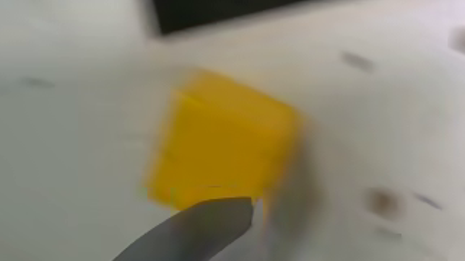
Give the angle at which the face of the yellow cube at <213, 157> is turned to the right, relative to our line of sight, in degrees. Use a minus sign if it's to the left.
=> -18
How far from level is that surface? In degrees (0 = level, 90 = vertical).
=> 7 degrees.
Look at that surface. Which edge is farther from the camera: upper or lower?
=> The lower edge.
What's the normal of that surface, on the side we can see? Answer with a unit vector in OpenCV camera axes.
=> [-0.28, 0.18, -0.95]
